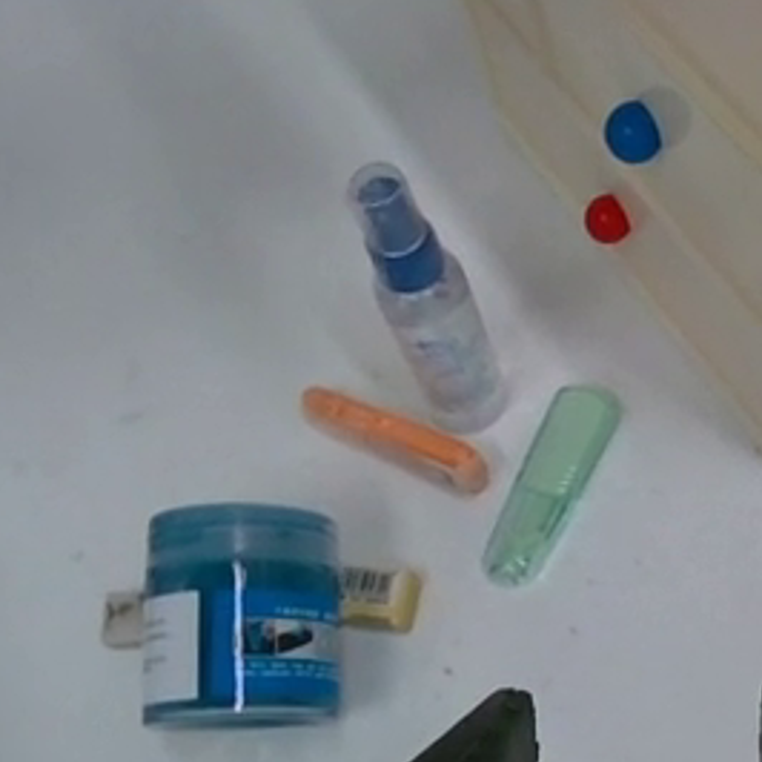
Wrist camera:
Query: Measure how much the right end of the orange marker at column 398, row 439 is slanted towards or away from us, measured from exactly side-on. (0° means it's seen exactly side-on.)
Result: towards by 33 degrees
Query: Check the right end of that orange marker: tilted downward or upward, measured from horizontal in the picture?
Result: down
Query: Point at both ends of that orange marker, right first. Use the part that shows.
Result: column 490, row 477 and column 302, row 400
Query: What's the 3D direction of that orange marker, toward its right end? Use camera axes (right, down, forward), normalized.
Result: [0.77, 0.29, -0.57]
